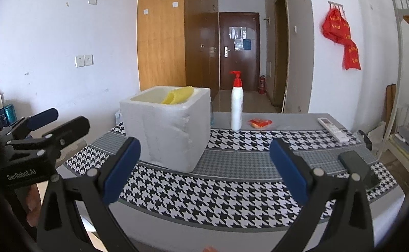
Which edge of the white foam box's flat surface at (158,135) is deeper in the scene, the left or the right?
left
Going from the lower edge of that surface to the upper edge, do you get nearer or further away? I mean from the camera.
nearer
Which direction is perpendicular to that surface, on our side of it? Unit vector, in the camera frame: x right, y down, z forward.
x=-0.27, y=0.43, z=-0.86
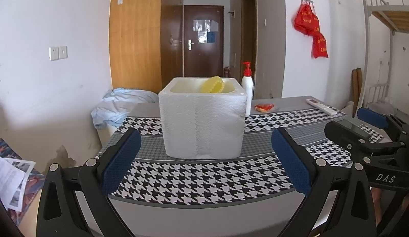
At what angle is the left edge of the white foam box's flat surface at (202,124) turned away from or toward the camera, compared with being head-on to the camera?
away by 1 degree
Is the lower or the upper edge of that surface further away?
lower
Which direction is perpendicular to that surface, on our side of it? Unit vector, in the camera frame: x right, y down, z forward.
x=-0.01, y=0.44, z=-0.90
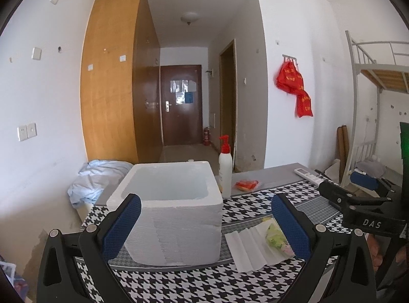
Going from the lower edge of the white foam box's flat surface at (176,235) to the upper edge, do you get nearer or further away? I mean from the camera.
nearer
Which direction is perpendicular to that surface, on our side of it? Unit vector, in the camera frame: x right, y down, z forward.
x=0.12, y=0.29, z=-0.95
